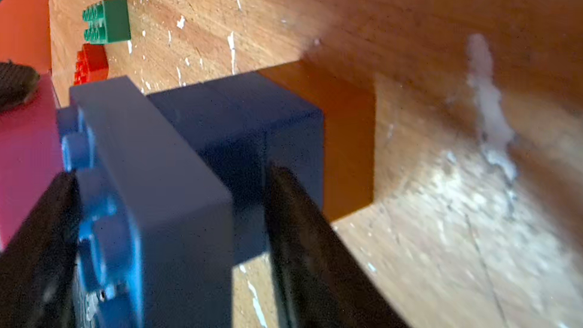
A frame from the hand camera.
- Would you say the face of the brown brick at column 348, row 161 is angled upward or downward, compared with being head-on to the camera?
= downward
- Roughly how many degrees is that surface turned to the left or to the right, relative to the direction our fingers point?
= to the right by 23°
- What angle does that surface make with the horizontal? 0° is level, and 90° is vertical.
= 87°
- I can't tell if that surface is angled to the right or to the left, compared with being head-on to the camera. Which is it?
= to the right
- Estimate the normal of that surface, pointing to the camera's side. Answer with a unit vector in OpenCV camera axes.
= [0.59, 0.45, -0.68]
